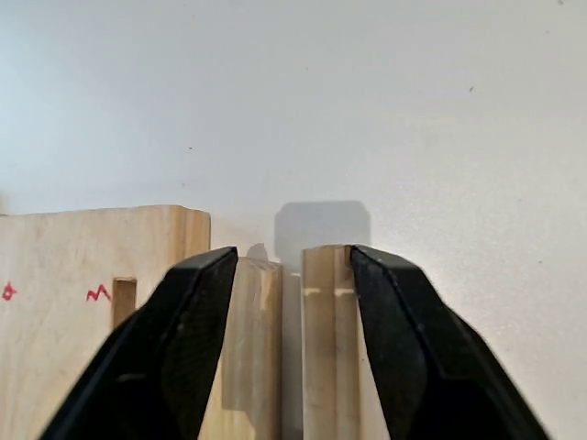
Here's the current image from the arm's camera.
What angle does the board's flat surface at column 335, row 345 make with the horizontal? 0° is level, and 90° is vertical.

5°.

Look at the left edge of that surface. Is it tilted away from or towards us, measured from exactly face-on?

Away.

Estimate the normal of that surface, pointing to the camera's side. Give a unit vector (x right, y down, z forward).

[-0.31, -0.18, -0.93]

